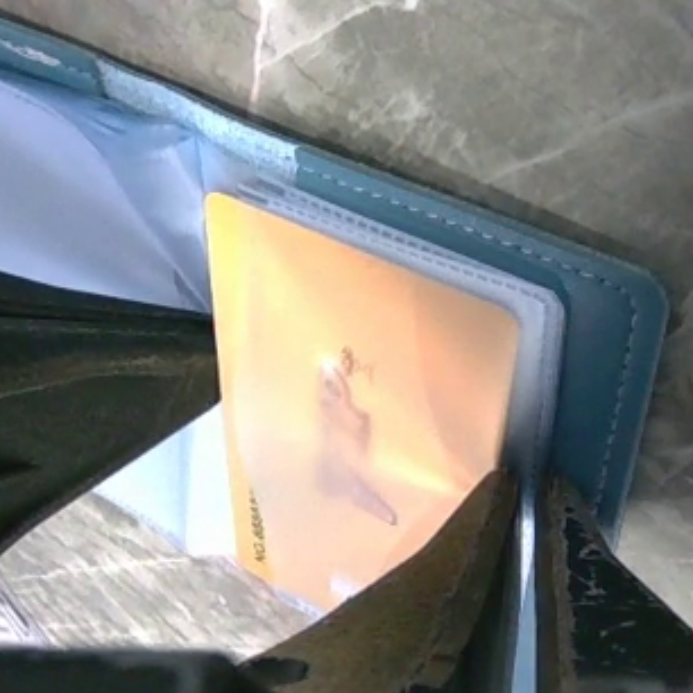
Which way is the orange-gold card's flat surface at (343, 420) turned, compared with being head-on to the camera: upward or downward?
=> Downward
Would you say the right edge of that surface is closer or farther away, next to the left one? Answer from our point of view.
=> Closer
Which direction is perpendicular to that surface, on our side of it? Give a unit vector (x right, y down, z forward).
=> [-0.59, 0.46, -0.66]
